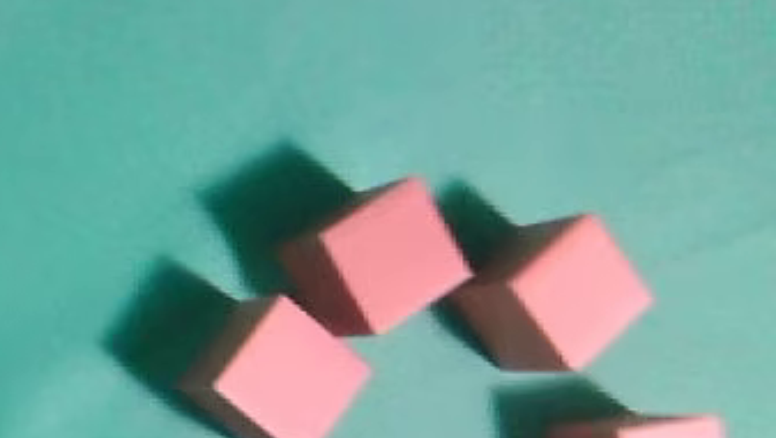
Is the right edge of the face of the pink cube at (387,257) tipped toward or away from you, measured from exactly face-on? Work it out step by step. Normal (right, down, forward): x=0.47, y=-0.17, z=-0.87
Result: Away.
